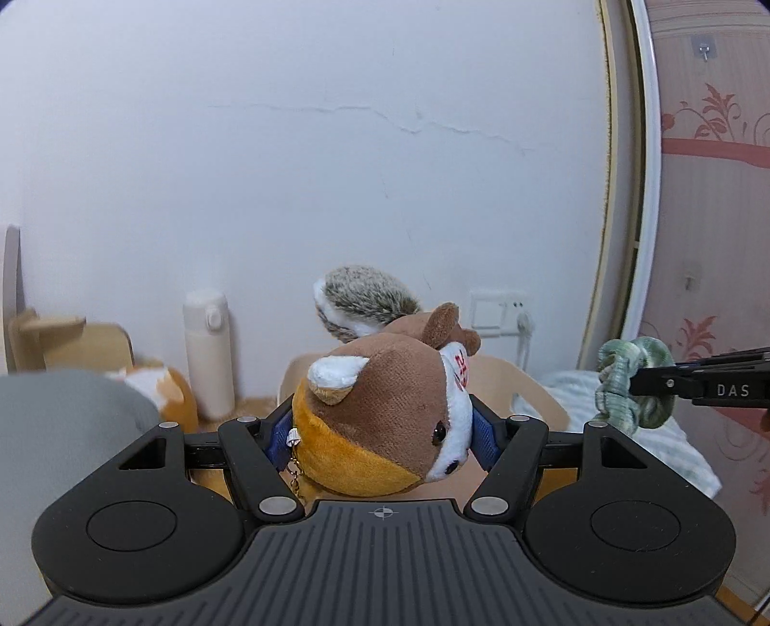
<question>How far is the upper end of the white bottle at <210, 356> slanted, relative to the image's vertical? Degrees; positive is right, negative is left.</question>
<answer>-7</answer>
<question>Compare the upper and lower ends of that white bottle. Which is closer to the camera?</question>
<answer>The upper end.</answer>
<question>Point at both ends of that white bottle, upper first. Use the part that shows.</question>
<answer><204, 290> and <219, 421></answer>
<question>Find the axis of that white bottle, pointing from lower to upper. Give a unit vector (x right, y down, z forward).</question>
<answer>(0.09, -0.95, -0.31)</answer>
